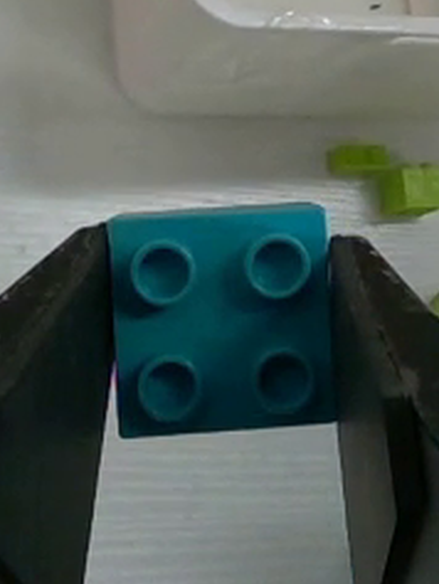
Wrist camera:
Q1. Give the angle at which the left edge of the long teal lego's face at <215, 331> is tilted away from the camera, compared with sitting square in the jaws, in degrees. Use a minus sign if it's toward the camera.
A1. -4

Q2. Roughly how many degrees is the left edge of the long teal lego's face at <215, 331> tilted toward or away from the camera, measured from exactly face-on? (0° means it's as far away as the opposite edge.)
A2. toward the camera by 1°

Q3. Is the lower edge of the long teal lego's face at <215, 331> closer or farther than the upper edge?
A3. farther

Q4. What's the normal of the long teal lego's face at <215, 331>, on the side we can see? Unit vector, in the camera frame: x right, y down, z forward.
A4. [0.01, 0.14, -0.99]

